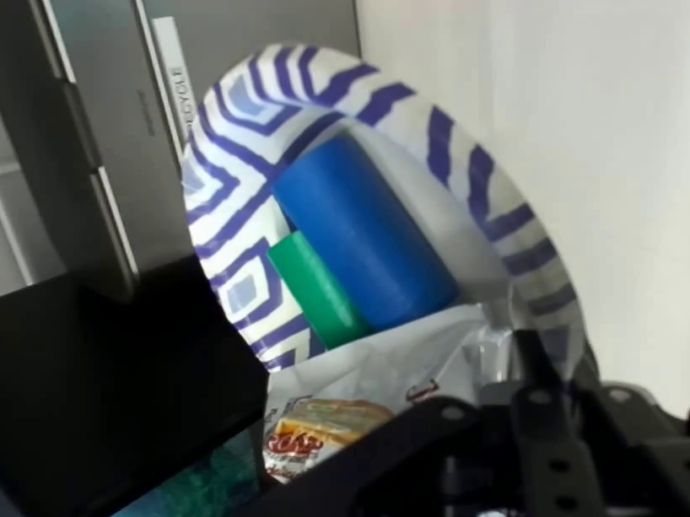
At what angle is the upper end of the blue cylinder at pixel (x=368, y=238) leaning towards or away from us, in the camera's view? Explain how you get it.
Ends: upper (x=305, y=153); lower (x=428, y=320)
Axis, lower to upper (right, down, forward): (-0.59, -0.81, 0.06)
Result: 4 deg away
